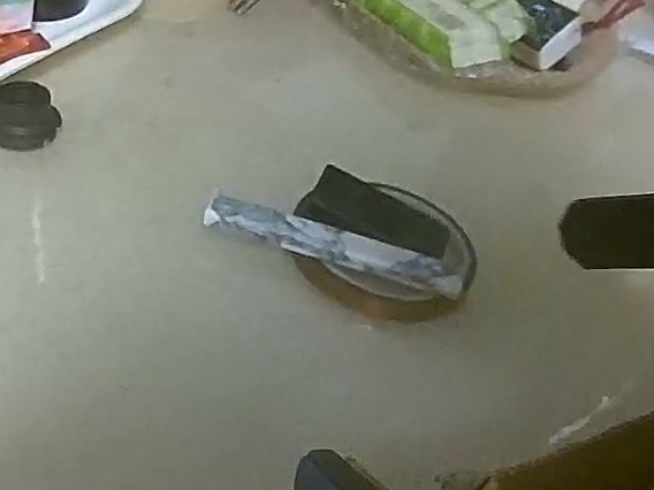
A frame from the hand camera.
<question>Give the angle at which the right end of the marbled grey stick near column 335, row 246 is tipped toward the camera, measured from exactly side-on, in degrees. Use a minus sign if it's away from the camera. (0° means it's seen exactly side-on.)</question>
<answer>-1</answer>
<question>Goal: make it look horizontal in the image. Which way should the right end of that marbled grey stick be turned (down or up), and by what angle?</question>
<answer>Turn it up by 17 degrees</answer>
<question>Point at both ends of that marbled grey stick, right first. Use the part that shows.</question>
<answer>column 463, row 287 and column 207, row 206</answer>
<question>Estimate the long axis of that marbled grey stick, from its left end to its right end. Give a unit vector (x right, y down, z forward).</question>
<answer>[0.96, 0.29, 0.00]</answer>
